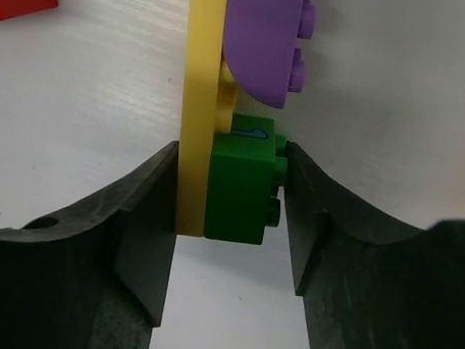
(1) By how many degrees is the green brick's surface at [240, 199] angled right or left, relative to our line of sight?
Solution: left by 4 degrees
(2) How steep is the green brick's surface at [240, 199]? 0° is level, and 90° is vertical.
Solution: 2 degrees
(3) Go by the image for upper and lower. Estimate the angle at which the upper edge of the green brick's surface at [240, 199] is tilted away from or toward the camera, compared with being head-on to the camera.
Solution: toward the camera by 33 degrees
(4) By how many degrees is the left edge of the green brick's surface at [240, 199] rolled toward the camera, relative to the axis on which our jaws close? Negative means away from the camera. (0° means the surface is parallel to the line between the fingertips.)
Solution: -2
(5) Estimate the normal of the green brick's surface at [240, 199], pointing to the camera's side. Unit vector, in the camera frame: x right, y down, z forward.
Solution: (-0.07, 0.49, -0.87)
